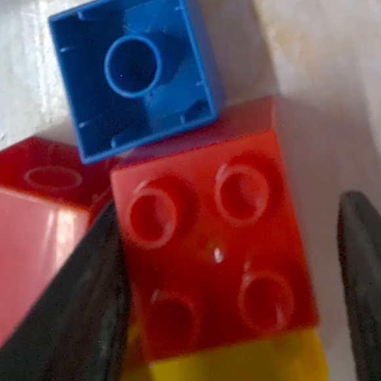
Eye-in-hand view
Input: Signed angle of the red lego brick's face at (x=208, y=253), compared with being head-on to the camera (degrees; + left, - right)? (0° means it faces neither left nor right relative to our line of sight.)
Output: 10
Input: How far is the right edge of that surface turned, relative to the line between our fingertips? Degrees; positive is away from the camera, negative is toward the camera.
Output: -6
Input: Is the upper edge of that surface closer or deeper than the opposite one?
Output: Closer
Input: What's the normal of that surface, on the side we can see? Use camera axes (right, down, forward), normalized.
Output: x=-0.21, y=0.30, z=-0.93
